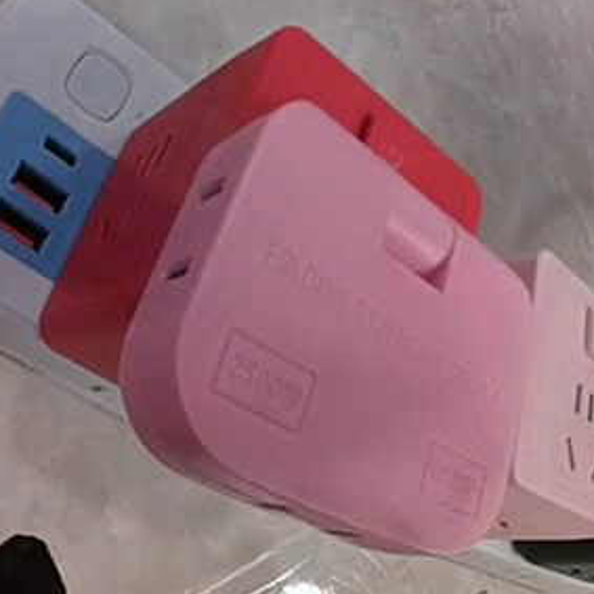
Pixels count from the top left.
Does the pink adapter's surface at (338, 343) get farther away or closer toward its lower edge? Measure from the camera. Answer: Closer
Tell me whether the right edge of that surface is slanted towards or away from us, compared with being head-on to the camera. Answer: Away from us
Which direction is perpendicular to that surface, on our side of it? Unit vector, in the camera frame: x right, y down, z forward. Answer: x=0.59, y=-0.17, z=-0.79
